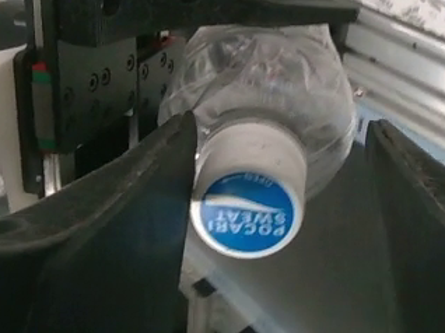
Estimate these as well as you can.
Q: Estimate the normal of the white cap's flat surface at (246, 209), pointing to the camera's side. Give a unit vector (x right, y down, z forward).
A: x=-0.16, y=0.43, z=-0.89
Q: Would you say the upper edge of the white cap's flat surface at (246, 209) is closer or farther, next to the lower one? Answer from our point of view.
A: closer
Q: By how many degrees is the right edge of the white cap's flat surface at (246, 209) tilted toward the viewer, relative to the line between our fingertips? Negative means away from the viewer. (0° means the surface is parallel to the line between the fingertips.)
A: 3
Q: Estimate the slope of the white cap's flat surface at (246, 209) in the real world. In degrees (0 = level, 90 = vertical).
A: 43°
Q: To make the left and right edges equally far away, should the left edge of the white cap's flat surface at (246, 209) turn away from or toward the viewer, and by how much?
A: turn it toward the viewer by 8°
